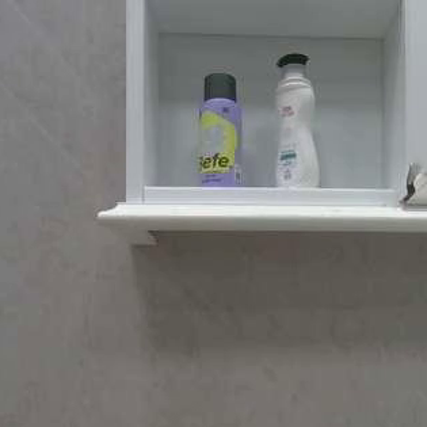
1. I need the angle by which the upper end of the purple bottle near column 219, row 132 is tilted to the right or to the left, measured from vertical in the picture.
0 degrees.
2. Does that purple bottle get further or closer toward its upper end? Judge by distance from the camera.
Further.
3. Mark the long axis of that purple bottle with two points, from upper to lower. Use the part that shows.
column 220, row 73 and column 219, row 186
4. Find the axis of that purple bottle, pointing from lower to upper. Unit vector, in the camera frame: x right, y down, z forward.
[0.02, -0.97, 0.25]
